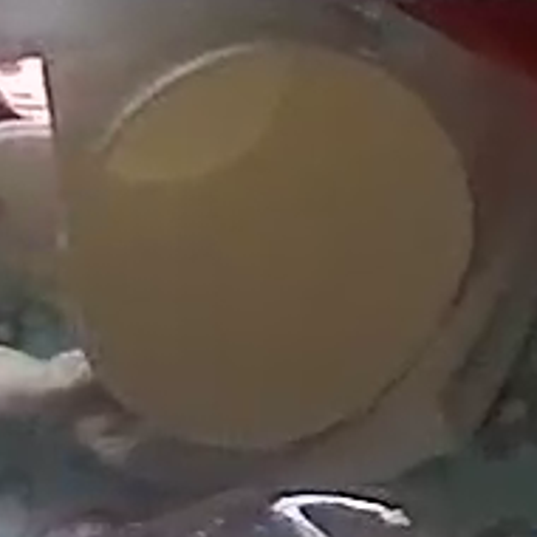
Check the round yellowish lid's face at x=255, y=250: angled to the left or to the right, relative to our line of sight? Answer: Right.
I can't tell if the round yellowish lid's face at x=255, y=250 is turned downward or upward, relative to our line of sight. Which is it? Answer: Down.
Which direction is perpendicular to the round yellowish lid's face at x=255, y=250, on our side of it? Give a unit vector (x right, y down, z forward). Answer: [0.18, 0.48, -0.86]
